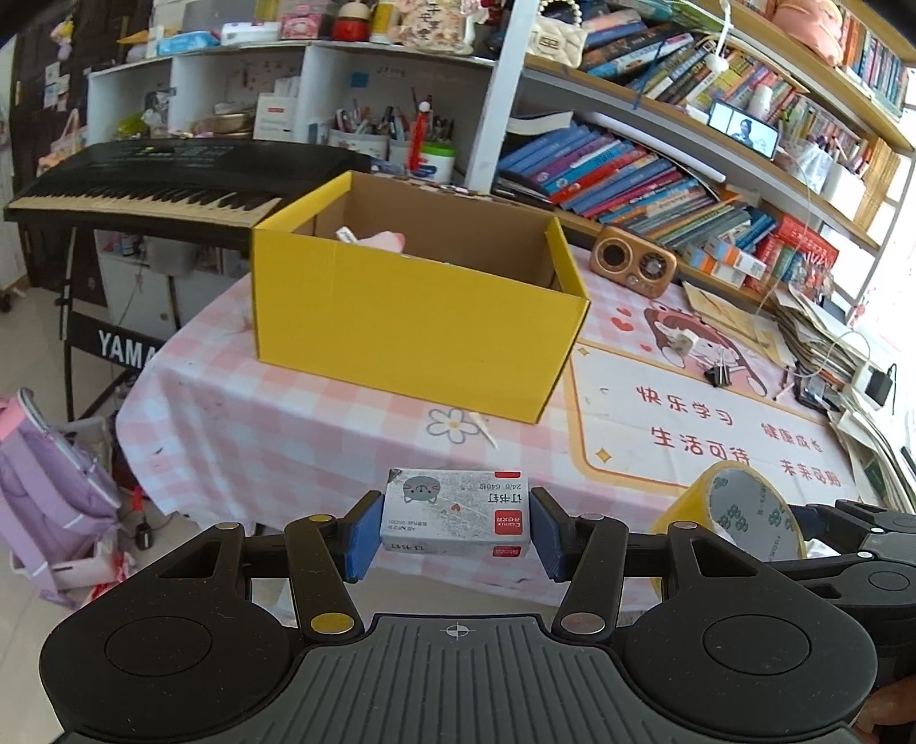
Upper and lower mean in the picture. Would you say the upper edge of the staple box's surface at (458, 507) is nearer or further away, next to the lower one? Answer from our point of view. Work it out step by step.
Normal (right, down, forward): [-0.01, -0.71, -0.70]
Result: Further away
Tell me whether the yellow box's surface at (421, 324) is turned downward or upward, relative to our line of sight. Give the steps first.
Normal (right, down, forward): [-0.10, 0.60, -0.79]
Result: Downward
